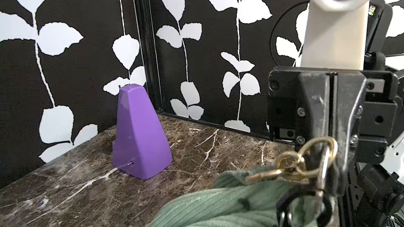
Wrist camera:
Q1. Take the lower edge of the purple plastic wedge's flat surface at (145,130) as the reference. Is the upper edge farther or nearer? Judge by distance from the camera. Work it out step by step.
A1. Normal (right, down, forward): x=0.67, y=0.13, z=-0.73
Result: nearer

